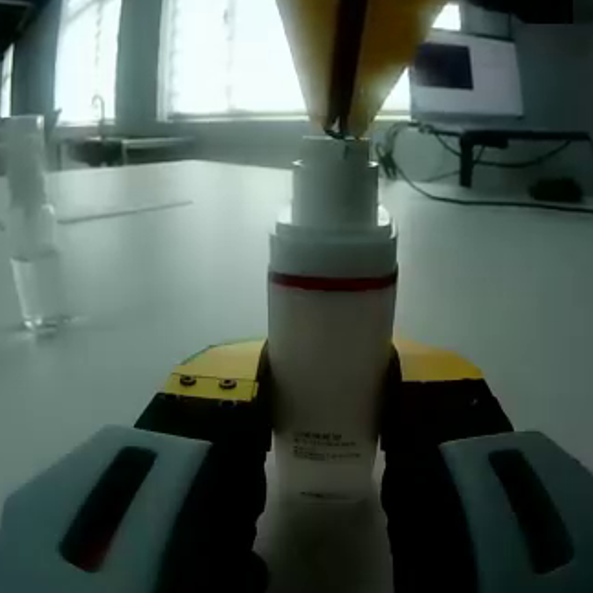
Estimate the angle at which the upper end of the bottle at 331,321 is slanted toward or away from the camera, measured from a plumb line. away from the camera by 5 degrees
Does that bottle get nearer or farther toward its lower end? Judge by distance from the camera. farther
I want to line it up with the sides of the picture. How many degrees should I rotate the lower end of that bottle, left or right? turn it right by 3 degrees
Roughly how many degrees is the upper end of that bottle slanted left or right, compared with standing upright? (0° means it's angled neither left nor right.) right by 2 degrees
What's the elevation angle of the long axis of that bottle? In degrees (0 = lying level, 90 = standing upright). 85 degrees
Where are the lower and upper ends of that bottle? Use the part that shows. 320,499 and 338,138
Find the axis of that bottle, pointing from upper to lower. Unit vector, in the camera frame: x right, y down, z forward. x=-0.02, y=0.94, z=0.33
